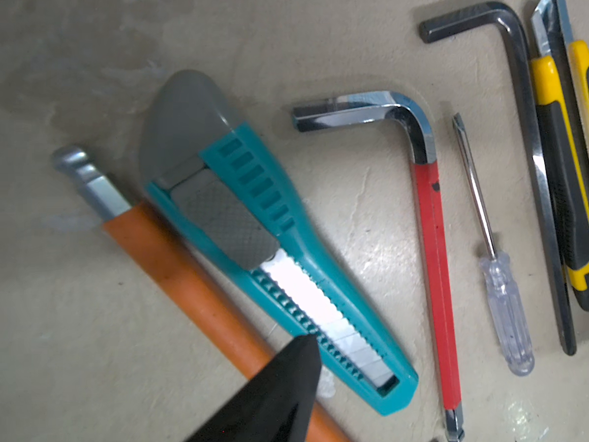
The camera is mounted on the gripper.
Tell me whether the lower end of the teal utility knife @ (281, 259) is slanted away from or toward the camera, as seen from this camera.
away from the camera
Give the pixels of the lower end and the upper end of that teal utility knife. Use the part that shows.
(407, 404) and (137, 90)
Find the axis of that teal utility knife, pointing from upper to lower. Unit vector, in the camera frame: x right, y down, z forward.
[0.57, 0.74, 0.36]
